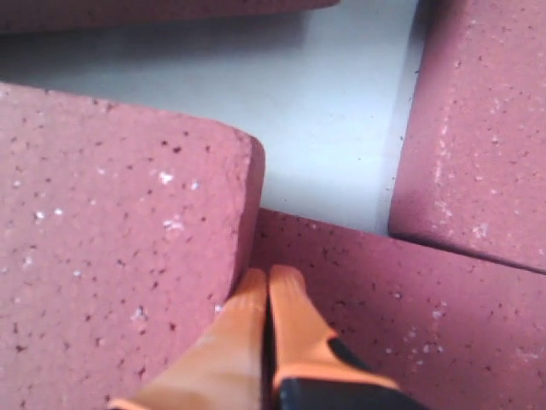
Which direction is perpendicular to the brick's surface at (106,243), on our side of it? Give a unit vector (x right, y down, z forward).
x=-0.01, y=-0.02, z=-1.00

